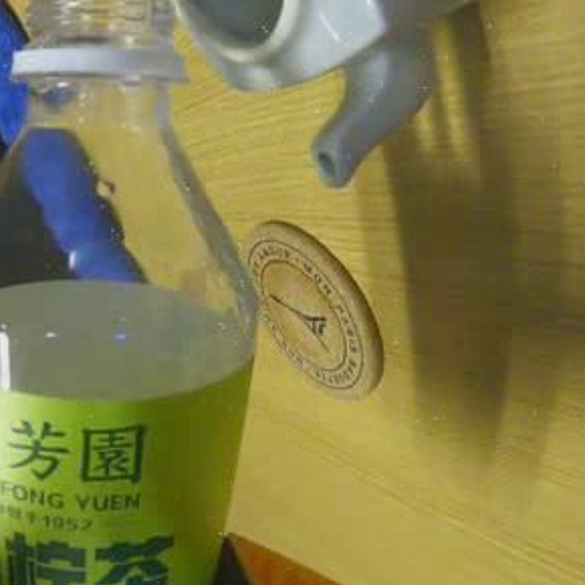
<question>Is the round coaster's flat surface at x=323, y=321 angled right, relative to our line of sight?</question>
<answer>No</answer>
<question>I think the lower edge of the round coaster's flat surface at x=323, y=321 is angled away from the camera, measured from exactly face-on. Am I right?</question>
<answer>Yes</answer>
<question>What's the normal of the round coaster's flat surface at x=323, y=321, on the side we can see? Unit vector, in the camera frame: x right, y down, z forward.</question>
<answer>x=-0.75, y=0.49, z=-0.45</answer>
